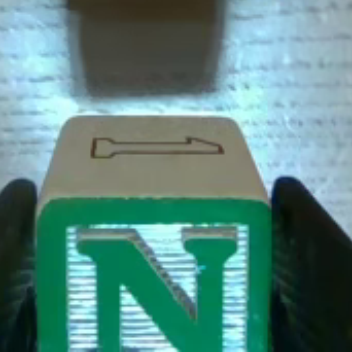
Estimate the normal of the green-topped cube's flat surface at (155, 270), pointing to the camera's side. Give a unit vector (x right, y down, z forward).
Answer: x=0.05, y=0.36, z=-0.93
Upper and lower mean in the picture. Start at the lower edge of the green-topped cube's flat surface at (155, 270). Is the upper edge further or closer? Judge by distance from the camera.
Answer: Closer.
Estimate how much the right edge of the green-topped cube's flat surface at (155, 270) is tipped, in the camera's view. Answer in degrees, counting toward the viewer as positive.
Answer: -1
